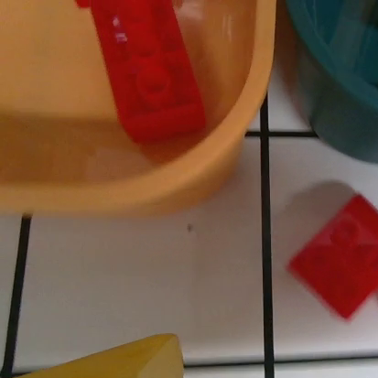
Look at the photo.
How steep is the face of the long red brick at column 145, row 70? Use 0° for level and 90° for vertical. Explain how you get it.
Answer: Normal (right, down, forward): (-0.25, -0.22, -0.94)
Up: (-0.17, -0.28, -0.95)
Result: 6°
